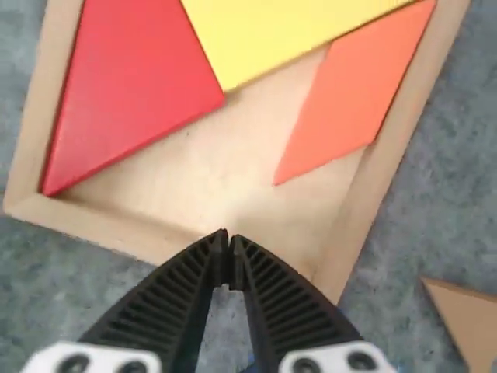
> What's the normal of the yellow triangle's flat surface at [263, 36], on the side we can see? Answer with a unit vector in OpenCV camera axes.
(0.04, 0.18, -0.98)
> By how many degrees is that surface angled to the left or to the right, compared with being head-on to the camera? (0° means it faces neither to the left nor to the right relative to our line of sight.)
5° to the right
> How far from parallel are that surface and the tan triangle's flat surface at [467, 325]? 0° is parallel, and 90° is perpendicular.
9°
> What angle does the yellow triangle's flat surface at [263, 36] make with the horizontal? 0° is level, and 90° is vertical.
2°
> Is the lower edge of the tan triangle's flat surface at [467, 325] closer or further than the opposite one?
further
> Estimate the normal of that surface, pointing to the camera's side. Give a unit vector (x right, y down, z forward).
(-0.10, 0.15, -0.98)
